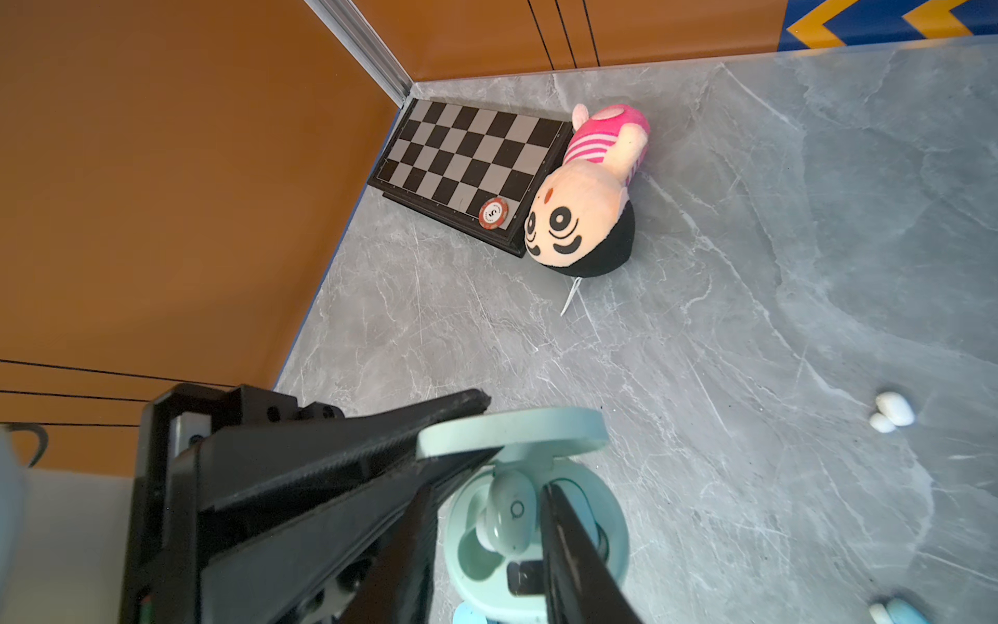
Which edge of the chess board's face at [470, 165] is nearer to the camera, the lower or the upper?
Lower.
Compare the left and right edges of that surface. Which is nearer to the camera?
Right.
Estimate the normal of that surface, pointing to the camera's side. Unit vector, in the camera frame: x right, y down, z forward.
[-0.46, -0.28, -0.85]
